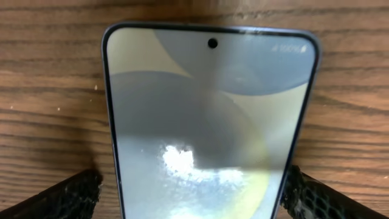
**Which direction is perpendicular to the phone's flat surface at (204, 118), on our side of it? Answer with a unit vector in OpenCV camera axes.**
[0.01, 0.36, -0.93]

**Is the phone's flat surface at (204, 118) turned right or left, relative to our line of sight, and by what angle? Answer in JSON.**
{"direction": "right", "degrees": 4}

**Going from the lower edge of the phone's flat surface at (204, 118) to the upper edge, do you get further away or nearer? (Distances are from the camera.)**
nearer

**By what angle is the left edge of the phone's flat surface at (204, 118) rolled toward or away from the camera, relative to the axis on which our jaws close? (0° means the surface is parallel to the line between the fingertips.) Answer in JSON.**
{"direction": "toward", "degrees": 1}

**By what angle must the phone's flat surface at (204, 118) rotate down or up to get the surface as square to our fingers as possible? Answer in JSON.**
{"turn": "down", "degrees": 5}

